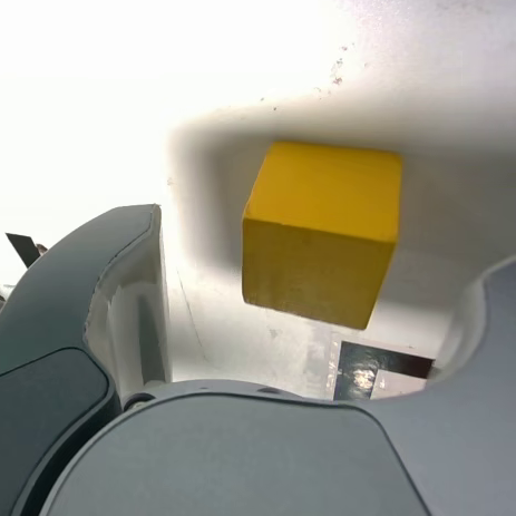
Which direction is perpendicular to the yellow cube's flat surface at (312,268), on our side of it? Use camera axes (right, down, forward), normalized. x=-0.27, y=0.67, z=-0.69
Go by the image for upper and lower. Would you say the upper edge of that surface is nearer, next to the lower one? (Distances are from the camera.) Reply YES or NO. YES
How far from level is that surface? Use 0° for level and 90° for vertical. 3 deg.
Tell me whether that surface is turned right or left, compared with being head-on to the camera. Left.
